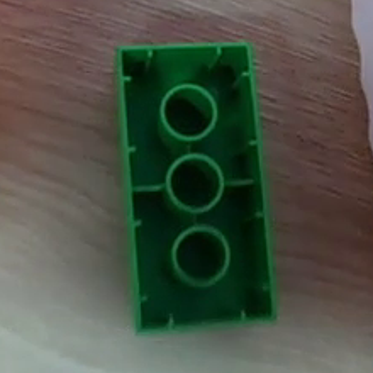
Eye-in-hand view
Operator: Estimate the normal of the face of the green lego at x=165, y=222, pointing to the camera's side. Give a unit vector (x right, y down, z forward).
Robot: (0.12, -0.21, -0.97)
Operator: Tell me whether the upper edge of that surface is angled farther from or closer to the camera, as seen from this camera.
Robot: Farther.
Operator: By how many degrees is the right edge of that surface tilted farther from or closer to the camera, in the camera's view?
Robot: Farther by 5 degrees.
